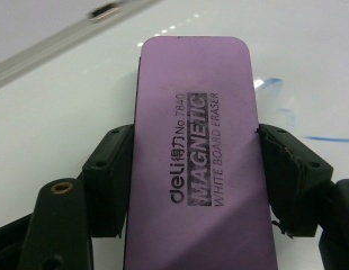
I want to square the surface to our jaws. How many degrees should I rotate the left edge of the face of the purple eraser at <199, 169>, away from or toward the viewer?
0 degrees
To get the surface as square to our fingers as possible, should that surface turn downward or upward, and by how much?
turn it down by 39 degrees
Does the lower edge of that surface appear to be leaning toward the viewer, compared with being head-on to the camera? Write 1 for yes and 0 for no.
1
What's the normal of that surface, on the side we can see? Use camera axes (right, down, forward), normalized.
x=0.01, y=-0.36, z=-0.93
